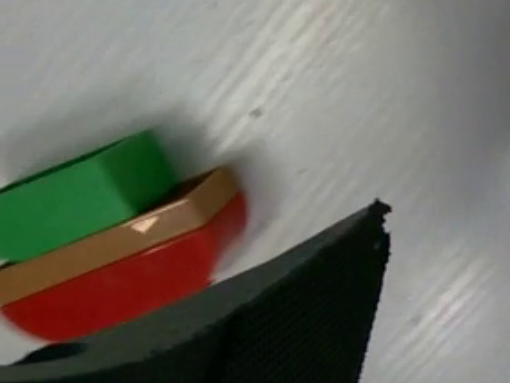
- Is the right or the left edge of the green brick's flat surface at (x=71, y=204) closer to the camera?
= Right.
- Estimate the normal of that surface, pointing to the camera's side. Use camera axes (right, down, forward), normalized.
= (-0.32, 0.31, -0.89)
